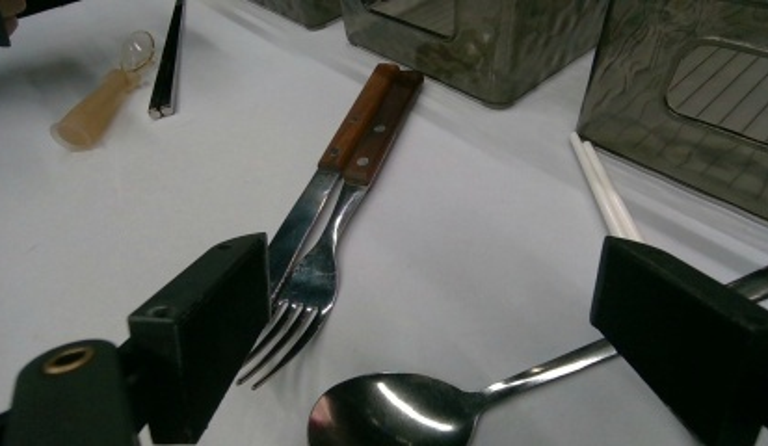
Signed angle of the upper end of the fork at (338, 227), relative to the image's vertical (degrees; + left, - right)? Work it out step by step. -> Ends: upper (411, 69); lower (260, 393)
Result: -25
